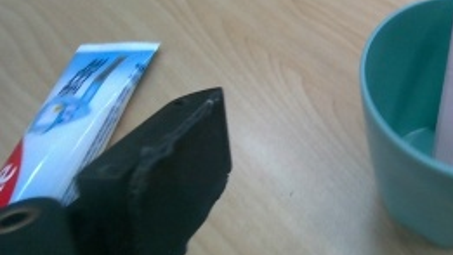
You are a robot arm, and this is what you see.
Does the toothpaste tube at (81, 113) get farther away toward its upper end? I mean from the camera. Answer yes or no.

yes

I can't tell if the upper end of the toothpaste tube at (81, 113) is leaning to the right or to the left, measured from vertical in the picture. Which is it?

right

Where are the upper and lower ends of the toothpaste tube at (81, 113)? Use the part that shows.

(131, 31) and (19, 211)

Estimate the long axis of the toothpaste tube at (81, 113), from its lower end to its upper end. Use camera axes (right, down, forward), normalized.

[0.15, -0.76, 0.63]

